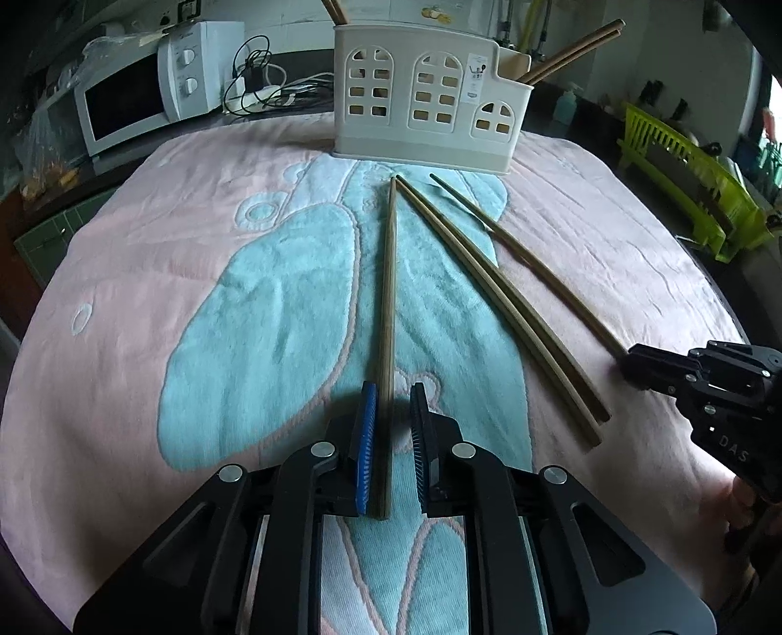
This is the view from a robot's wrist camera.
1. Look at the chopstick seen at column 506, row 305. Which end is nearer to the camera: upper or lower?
The lower end.
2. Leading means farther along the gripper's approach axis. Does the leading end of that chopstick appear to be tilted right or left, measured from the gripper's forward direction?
Left.
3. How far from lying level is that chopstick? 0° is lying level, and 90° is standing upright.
0 degrees.
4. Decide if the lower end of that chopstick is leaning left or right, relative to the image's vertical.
Right.
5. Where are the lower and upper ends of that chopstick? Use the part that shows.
column 599, row 443 and column 395, row 178
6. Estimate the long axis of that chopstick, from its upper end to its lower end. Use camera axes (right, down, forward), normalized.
x=0.41, y=0.75, z=-0.51
